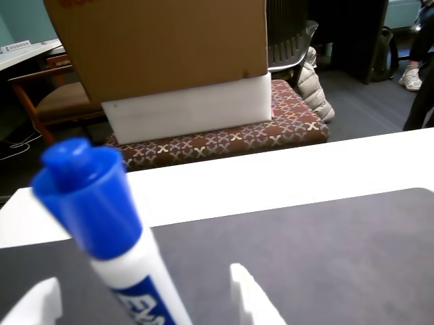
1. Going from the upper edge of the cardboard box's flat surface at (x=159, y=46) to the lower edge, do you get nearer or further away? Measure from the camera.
further away
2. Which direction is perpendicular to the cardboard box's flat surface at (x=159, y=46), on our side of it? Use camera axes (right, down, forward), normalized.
(0.03, 0.58, -0.82)
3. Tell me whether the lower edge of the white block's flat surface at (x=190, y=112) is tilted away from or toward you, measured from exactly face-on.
away
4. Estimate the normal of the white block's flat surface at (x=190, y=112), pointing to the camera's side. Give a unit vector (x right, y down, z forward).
(0.05, 0.59, -0.81)
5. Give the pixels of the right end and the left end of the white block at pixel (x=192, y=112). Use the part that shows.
(x=272, y=97) and (x=108, y=126)
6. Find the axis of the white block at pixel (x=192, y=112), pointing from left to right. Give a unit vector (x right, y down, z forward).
(0.99, -0.16, -0.06)
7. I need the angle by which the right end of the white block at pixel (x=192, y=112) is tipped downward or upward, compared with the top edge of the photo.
up by 10°
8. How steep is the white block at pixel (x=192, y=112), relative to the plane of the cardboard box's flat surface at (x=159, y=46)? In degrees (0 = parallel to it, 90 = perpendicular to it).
1°
